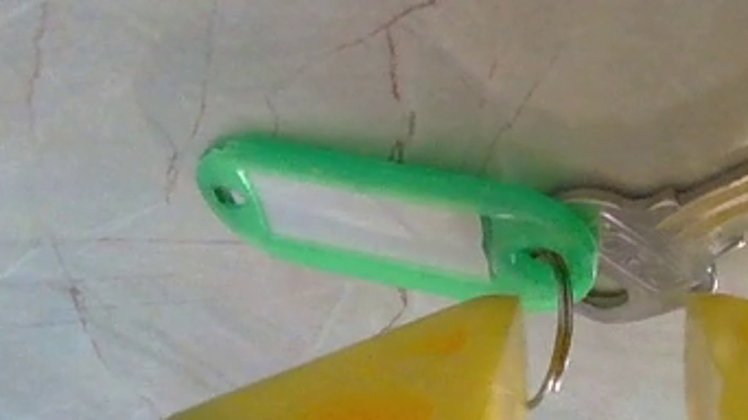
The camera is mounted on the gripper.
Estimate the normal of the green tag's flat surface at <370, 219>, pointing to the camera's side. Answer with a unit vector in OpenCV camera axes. [-0.31, 0.80, -0.52]
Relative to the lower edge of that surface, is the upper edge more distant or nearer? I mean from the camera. nearer
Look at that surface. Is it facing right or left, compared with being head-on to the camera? left
